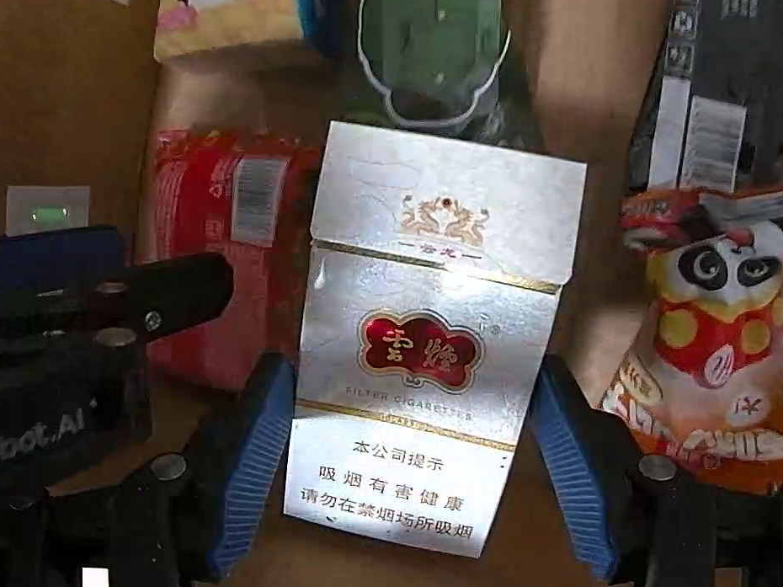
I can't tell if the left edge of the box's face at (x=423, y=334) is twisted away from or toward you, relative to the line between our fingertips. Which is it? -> Away from me.
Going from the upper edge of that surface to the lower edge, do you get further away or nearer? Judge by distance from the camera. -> Further away.
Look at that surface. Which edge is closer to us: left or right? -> The right edge.
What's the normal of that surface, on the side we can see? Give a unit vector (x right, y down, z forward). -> x=-0.19, y=0.23, z=-0.95
